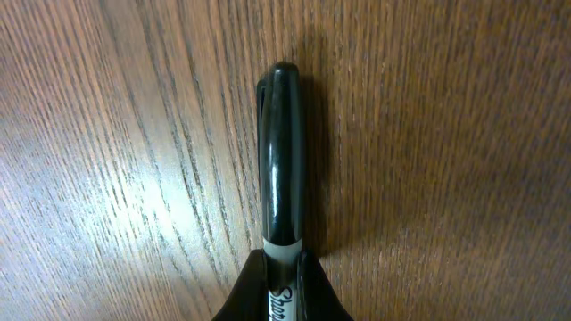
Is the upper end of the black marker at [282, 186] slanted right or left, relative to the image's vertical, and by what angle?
0°
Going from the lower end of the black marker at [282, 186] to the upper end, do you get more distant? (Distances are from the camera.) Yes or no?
no
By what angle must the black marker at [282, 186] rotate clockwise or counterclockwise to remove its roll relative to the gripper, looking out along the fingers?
turn it 1° clockwise
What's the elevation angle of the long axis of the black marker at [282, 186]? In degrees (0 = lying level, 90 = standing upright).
8°
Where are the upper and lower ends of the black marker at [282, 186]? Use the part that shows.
[281, 62] and [283, 320]
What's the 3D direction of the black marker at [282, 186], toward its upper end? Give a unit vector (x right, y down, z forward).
[0.00, -0.96, -0.27]
